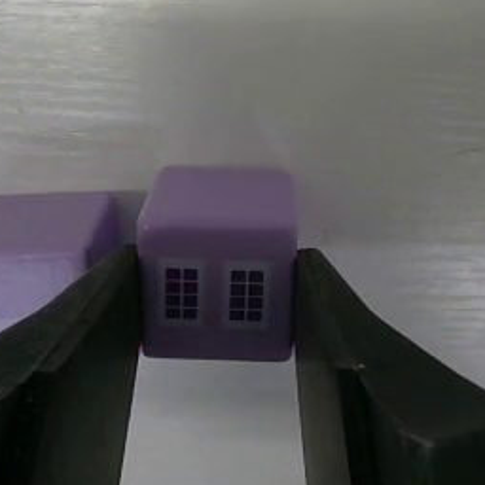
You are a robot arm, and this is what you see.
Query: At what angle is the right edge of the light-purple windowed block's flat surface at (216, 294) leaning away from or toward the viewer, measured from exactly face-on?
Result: 4 degrees toward the viewer.
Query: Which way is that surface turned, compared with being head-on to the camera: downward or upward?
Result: Downward.
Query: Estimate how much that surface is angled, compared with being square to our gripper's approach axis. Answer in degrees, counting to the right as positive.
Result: -1
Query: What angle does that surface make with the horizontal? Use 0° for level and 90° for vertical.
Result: 4 degrees.
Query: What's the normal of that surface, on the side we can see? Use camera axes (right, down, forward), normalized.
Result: (-0.03, 0.34, -0.94)
